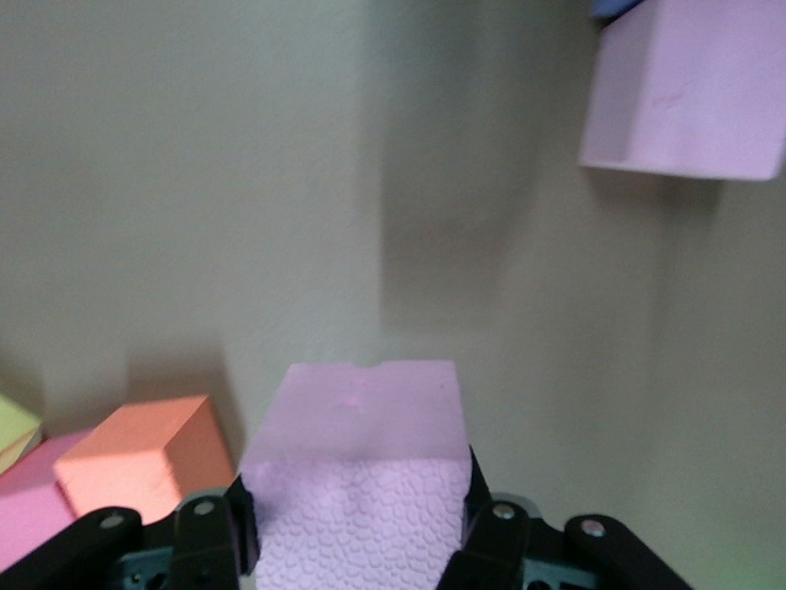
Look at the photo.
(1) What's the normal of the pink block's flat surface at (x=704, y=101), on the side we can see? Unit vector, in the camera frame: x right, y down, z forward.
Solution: [-0.07, 0.28, -0.96]
